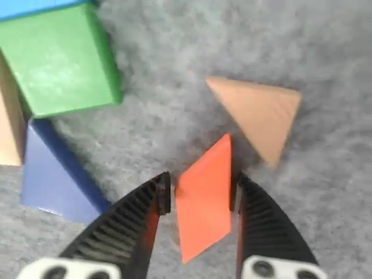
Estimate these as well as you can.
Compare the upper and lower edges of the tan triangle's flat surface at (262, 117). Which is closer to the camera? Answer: upper
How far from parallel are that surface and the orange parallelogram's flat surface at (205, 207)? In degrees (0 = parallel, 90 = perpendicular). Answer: 2°
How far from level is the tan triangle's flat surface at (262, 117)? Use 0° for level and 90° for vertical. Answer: 1°
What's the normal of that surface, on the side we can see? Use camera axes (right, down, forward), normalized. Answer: [-0.08, 0.48, -0.87]
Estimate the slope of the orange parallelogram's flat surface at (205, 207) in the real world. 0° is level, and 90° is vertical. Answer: 2°
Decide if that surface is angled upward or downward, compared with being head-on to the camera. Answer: down
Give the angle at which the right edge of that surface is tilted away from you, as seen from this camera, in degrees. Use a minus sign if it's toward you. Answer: -3
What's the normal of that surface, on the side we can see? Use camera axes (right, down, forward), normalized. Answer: [-0.09, 0.45, -0.89]
